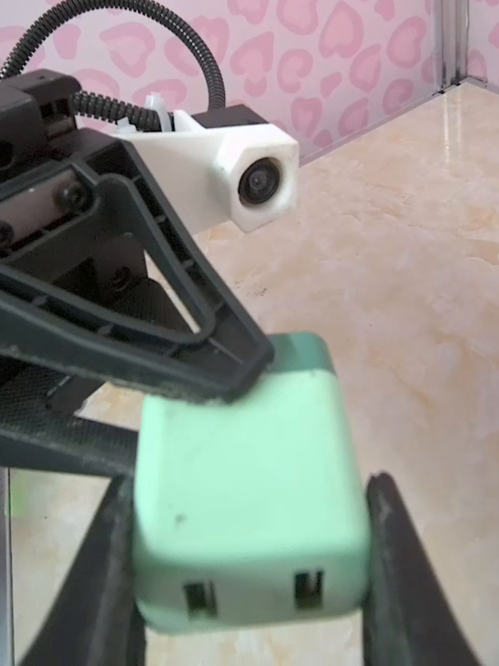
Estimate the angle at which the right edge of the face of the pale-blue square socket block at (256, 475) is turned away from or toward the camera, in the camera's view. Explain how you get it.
Normal (right, down, forward): x=-0.06, y=-0.68, z=-0.73
Result: Toward the camera by 3 degrees

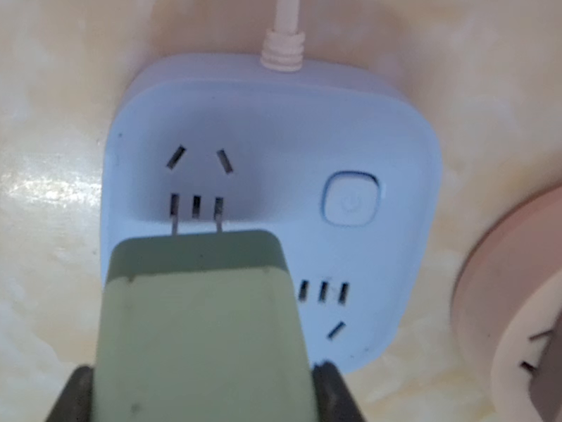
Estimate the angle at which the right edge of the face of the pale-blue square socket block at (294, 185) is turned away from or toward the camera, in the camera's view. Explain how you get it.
Normal (right, down, forward): x=0.14, y=0.52, z=-0.84
Result: Away from the camera by 11 degrees

